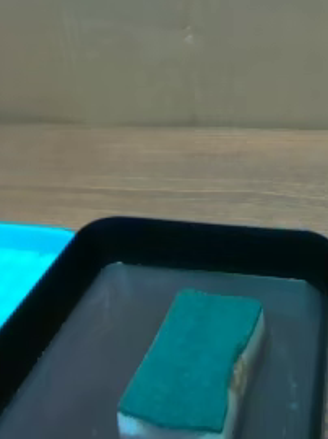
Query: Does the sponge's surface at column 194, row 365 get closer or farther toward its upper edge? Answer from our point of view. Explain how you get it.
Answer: Normal (right, down, forward): [-0.12, -0.84, -0.53]
Result: farther
